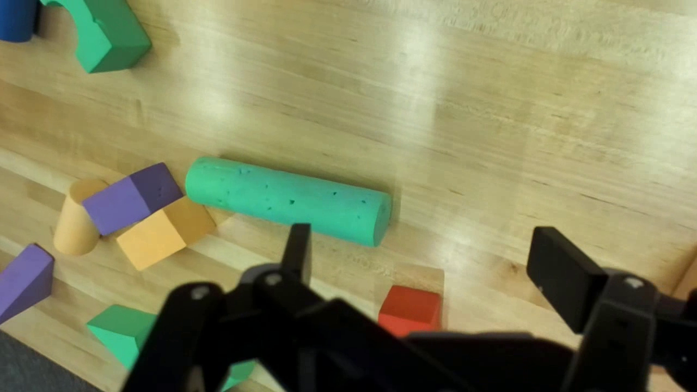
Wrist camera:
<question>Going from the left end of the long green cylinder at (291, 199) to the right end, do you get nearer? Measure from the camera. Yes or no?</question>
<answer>Yes</answer>
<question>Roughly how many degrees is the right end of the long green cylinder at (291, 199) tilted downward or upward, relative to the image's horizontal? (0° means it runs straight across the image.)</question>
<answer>14° downward</answer>
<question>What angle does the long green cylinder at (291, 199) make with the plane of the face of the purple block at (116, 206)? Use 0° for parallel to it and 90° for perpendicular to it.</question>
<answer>3°</answer>
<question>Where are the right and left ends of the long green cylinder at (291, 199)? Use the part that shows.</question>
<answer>(388, 224) and (187, 173)</answer>
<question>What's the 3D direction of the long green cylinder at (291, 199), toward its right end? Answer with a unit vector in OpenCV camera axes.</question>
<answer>(0.91, 0.22, -0.35)</answer>
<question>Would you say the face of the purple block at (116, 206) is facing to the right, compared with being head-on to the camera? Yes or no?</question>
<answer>No</answer>
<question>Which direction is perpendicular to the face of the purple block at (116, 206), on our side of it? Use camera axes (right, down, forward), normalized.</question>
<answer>(-0.36, 0.30, -0.88)</answer>
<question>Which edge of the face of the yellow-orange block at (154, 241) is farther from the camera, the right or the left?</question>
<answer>The left edge</answer>
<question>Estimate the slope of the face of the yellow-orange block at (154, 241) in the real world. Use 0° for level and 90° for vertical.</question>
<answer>4°</answer>
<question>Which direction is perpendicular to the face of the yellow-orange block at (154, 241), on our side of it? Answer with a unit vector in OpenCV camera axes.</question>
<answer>(-0.33, 0.39, -0.86)</answer>
